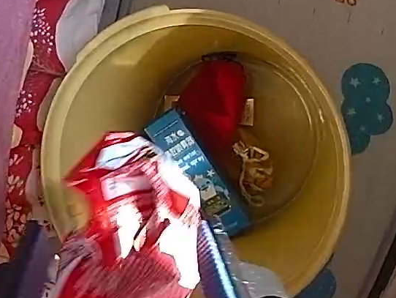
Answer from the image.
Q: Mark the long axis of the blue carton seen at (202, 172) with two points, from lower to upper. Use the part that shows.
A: (244, 229) and (159, 116)
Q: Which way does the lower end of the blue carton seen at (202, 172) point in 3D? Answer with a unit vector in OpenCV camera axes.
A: [0.60, 0.80, 0.11]
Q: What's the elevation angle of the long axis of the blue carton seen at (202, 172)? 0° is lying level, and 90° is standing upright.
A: 8°
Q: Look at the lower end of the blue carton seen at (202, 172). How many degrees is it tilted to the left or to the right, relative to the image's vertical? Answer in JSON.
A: {"direction": "right", "degrees": 37}
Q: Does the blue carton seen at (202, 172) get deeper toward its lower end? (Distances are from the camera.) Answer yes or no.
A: Yes
